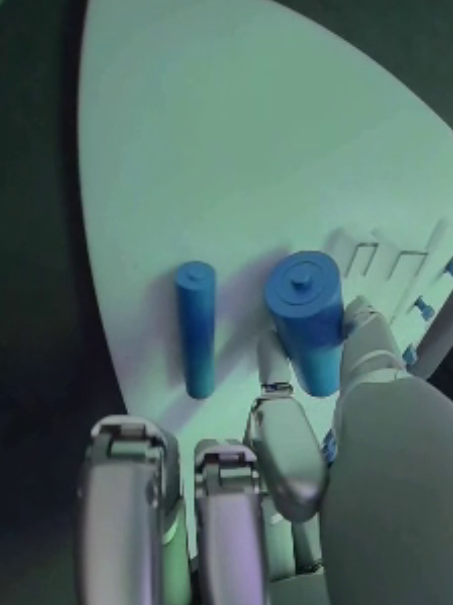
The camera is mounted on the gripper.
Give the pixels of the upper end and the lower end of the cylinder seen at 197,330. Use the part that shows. 197,261 and 200,398
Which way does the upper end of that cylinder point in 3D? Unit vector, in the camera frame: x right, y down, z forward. (0.06, -0.80, -0.59)
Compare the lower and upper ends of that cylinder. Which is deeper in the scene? Lower.
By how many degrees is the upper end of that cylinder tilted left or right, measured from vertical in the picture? 1 degree left.
